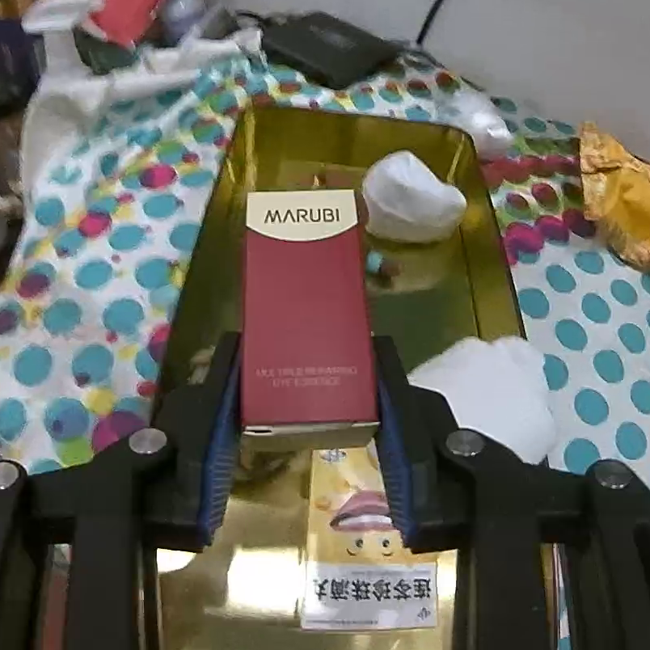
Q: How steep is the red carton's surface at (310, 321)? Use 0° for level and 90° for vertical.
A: 13 deg
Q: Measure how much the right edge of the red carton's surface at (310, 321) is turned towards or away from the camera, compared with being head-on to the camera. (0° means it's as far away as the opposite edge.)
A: 2 deg away
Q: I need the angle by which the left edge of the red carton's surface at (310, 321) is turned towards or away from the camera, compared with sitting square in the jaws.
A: 1 deg towards
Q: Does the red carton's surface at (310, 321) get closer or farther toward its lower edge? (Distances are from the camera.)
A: closer
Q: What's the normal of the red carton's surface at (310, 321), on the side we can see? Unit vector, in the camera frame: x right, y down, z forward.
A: x=0.06, y=-0.34, z=-0.94
